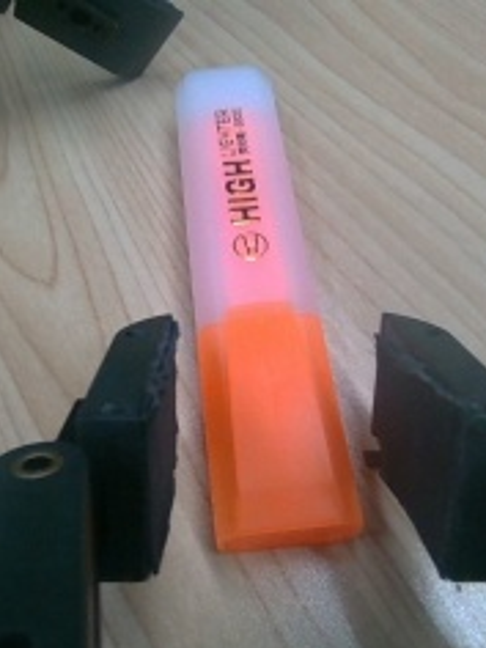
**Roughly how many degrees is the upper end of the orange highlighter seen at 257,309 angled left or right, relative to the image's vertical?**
Left by 9 degrees

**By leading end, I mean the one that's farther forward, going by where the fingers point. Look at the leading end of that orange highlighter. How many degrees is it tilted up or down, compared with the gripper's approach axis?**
Up by 43 degrees

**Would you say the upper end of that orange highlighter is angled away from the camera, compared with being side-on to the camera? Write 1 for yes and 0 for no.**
1

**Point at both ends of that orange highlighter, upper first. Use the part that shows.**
219,66 and 293,549

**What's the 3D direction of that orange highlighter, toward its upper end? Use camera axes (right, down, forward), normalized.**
(-0.12, -0.87, 0.48)

